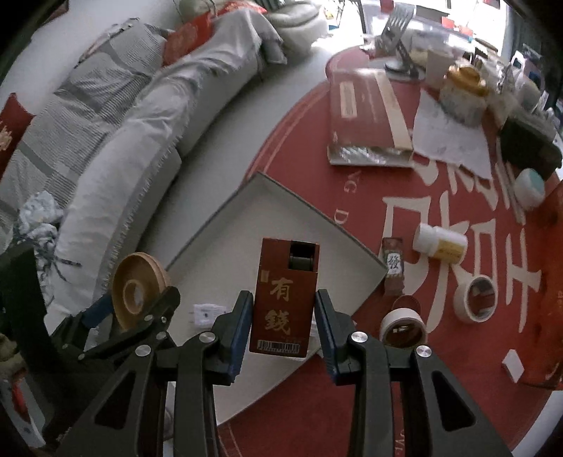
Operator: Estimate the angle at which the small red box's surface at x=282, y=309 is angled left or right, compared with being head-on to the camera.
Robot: Left by 3°
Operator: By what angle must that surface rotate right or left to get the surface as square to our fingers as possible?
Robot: Turn it right by 3°
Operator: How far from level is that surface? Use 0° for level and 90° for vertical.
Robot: 19°
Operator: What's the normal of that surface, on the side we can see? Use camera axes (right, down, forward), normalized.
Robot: [-0.06, -0.18, -0.98]
